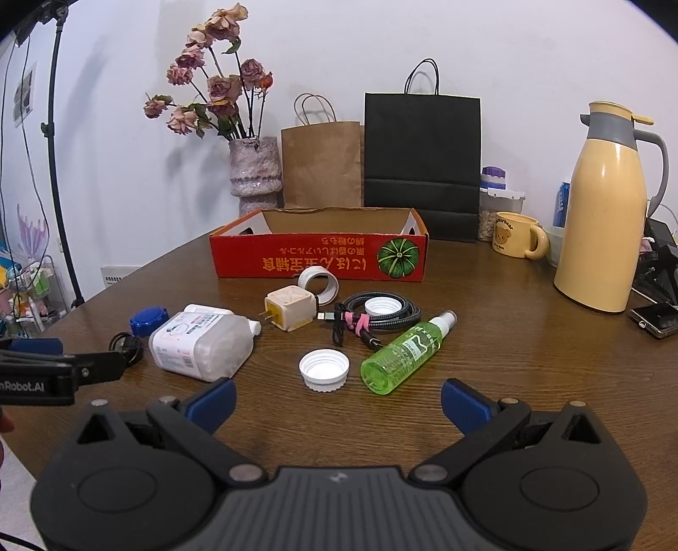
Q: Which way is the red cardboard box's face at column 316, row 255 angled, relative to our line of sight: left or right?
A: left
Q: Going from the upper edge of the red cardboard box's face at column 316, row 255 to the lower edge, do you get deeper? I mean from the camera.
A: yep
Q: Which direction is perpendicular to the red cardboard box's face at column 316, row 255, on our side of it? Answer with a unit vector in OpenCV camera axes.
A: (-0.13, 0.42, -0.90)
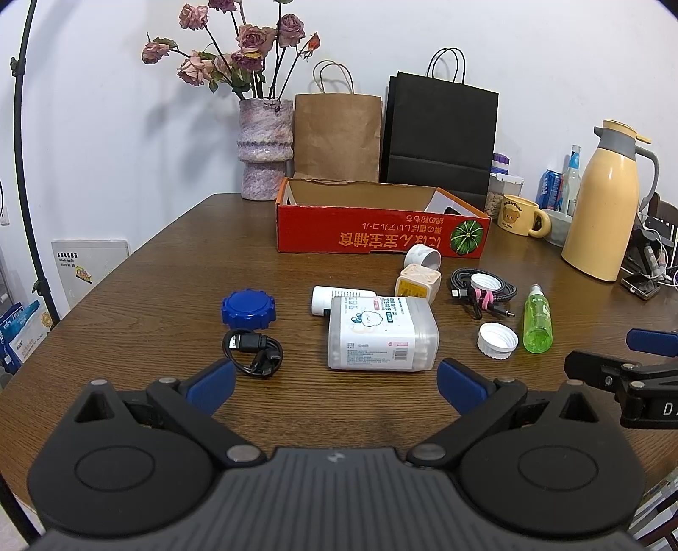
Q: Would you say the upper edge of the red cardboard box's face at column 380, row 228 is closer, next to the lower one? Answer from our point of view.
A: yep
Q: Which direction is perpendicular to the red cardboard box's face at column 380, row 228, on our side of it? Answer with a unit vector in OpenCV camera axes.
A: (0.11, 0.50, -0.86)
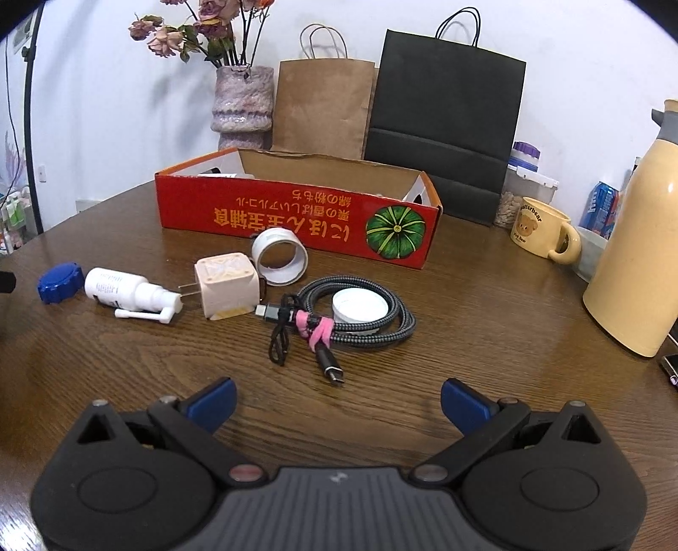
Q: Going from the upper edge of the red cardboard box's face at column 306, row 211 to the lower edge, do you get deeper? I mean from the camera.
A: yep
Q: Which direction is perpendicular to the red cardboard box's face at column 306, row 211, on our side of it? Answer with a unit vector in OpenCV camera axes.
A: (-0.17, 0.52, -0.84)
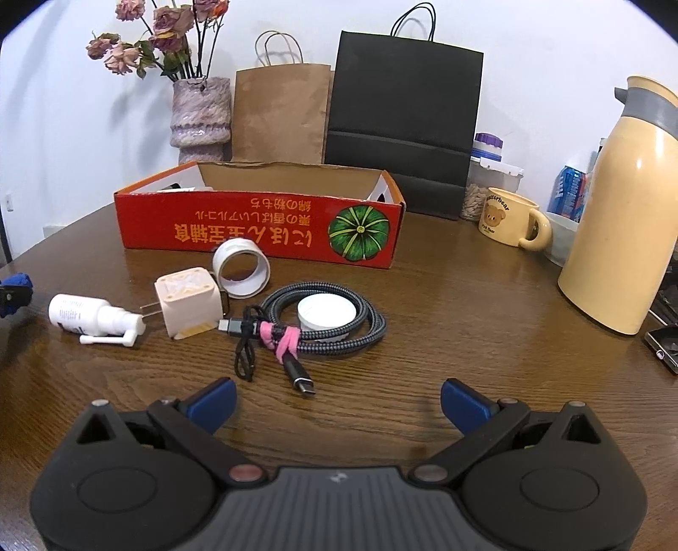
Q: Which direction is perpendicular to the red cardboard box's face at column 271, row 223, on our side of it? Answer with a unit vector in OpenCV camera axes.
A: (-0.06, 0.51, -0.86)
